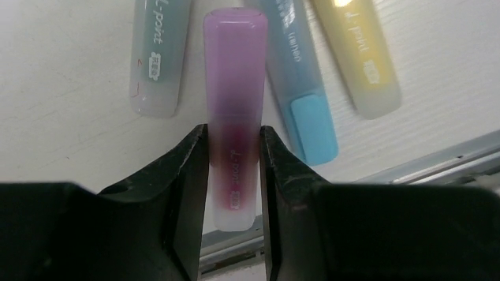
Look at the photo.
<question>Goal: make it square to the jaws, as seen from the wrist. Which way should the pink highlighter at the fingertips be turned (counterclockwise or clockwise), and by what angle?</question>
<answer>turn it 1° CCW</answer>
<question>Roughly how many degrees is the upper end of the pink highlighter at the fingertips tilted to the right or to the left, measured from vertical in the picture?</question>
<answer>0°</answer>
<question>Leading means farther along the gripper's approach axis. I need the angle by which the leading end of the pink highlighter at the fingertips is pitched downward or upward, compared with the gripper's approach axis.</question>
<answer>66° up</answer>
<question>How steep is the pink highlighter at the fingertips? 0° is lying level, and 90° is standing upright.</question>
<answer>2°</answer>
